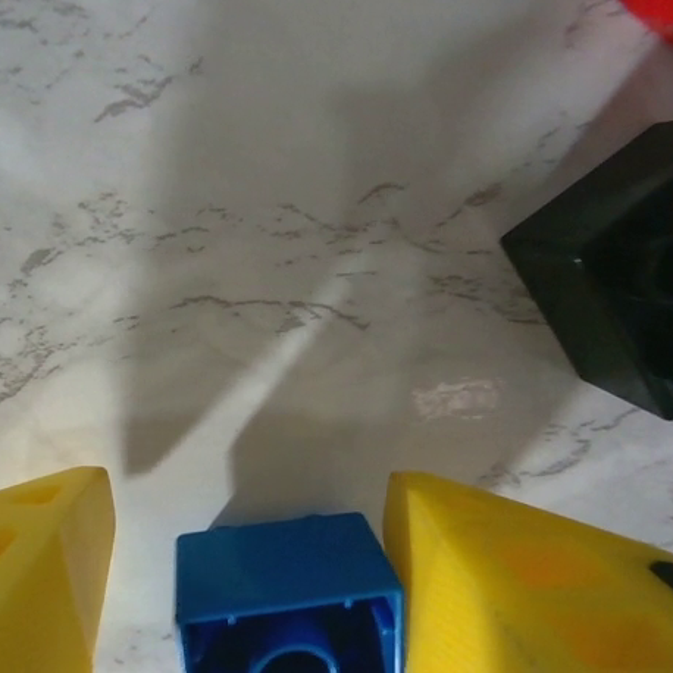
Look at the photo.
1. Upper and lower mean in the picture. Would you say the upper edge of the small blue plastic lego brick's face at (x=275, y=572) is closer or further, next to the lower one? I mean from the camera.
further
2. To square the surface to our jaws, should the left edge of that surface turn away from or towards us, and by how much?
turn it towards us by 3°
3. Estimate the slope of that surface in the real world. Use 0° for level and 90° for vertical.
88°
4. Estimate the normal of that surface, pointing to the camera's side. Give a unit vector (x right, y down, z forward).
x=-0.02, y=-0.97, z=-0.24
